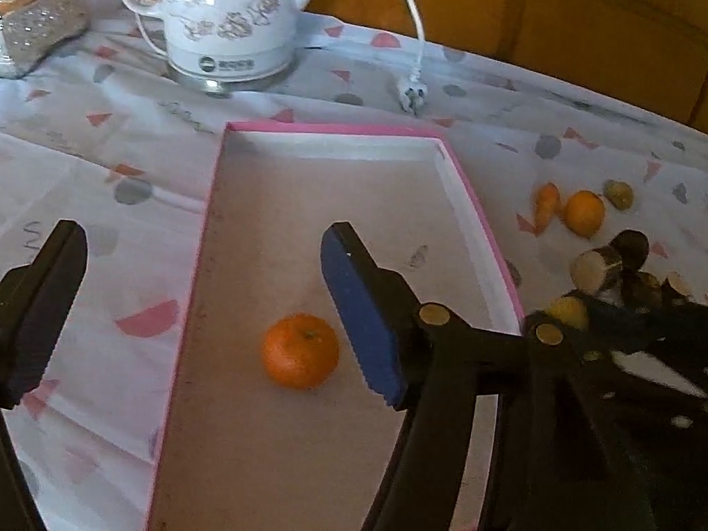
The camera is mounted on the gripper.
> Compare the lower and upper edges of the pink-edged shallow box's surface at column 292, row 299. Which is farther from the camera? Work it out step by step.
Normal (right, down, forward): x=0.21, y=-0.60, z=-0.77
Result: The upper edge.
